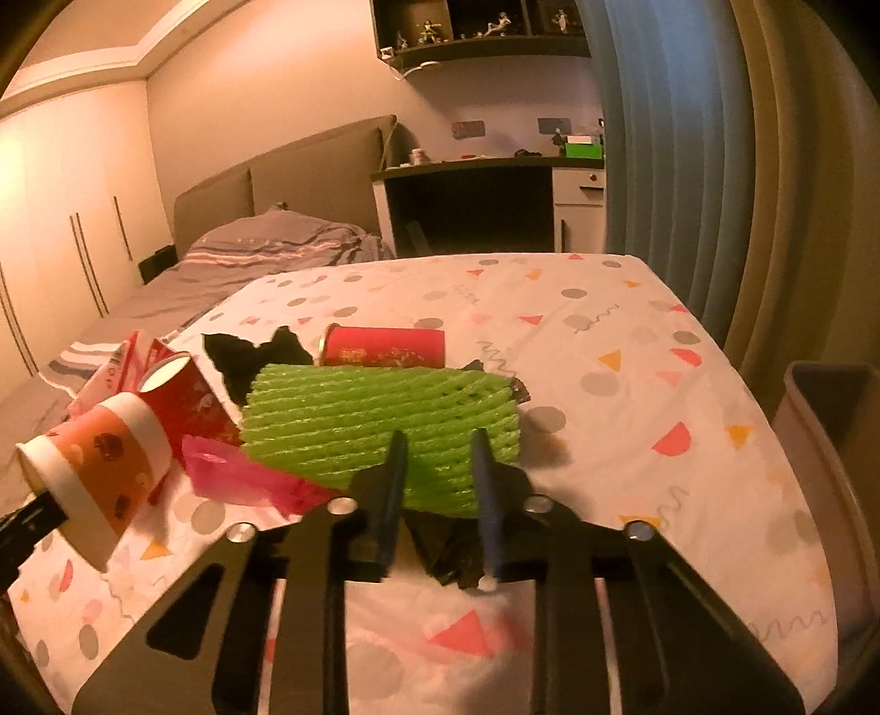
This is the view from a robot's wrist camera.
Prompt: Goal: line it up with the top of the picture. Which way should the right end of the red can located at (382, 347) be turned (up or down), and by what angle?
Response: Turn it 2 degrees up

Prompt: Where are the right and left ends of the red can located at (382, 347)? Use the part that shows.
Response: (445, 350) and (318, 345)

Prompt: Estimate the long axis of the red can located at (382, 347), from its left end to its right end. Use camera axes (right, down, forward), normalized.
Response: (0.98, 0.04, 0.17)

